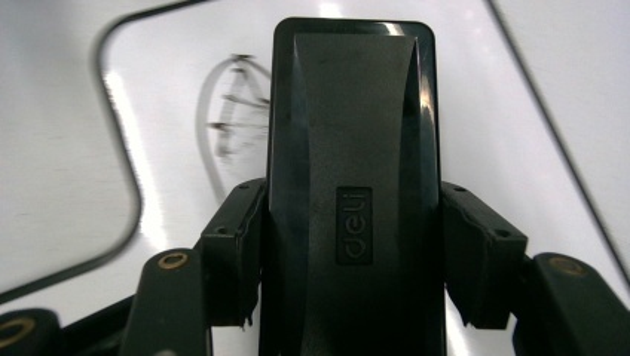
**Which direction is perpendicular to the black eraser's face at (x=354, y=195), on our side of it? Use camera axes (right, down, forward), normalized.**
(-0.01, -0.15, -0.99)

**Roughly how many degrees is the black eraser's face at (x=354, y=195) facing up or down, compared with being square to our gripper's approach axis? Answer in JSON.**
{"direction": "up", "degrees": 27}

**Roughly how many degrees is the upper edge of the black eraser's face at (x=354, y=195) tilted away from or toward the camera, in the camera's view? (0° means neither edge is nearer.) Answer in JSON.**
{"direction": "away", "degrees": 6}

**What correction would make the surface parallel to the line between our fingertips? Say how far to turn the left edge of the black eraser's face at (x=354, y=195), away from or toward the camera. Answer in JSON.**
{"turn": "toward", "degrees": 1}

